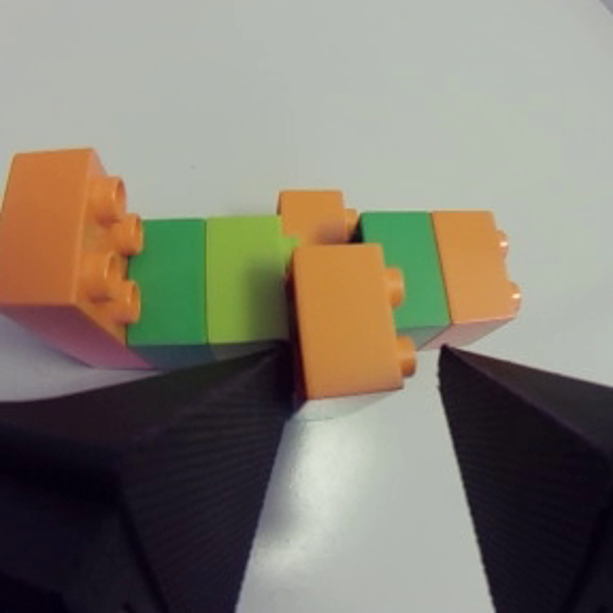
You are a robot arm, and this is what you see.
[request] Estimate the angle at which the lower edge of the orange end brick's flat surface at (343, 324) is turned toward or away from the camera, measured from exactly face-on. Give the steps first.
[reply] Normal (right, down, forward): (0.12, -0.28, -0.95)
Result: 15 degrees toward the camera
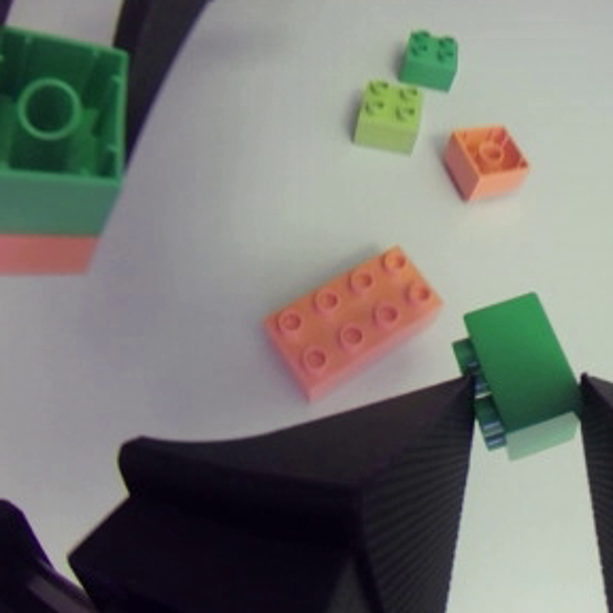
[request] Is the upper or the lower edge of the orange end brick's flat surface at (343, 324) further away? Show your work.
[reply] Normal (right, down, forward): (0.02, -0.44, -0.90)
Result: the upper edge
